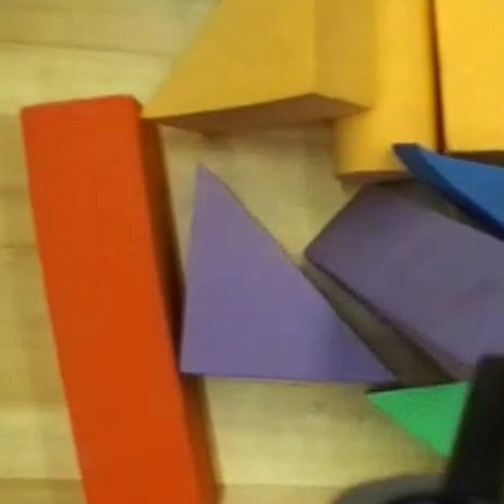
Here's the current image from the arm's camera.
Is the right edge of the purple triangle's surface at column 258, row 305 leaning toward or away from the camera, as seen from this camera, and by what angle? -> 6 deg toward the camera.
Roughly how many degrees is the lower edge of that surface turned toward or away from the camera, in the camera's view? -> 5 deg toward the camera.
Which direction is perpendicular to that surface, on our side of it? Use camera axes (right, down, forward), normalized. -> x=-0.11, y=-0.12, z=-0.99
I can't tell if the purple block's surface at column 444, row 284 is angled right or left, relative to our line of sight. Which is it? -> Left.
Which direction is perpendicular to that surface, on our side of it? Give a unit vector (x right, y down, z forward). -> x=-0.70, y=-0.64, z=-0.33
